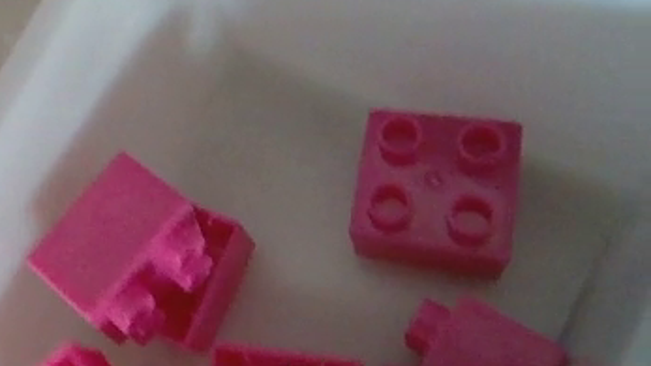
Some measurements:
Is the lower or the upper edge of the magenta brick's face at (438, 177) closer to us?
lower
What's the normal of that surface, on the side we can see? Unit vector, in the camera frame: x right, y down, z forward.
[-0.15, -0.25, -0.96]
